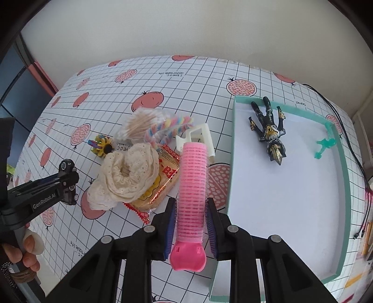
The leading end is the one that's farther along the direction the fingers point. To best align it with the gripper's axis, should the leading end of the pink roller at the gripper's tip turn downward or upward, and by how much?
turn it downward by 60 deg
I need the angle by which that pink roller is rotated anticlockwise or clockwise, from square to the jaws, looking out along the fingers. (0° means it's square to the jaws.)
clockwise by 6 deg
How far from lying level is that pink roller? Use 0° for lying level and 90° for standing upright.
7 deg
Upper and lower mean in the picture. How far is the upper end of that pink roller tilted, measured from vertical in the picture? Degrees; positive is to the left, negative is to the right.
-5
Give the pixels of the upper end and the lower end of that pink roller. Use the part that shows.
196,142 and 184,271
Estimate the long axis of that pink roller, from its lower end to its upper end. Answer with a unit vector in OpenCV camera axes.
x=0.09, y=-0.94, z=0.34
